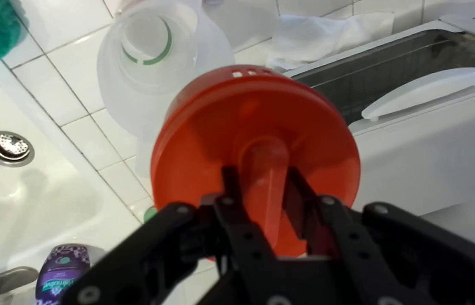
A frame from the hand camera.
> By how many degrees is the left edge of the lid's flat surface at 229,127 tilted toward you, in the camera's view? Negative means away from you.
9
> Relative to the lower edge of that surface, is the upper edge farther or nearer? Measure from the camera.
nearer
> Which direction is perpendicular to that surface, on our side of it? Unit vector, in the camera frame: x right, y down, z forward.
x=0.17, y=0.42, z=-0.89
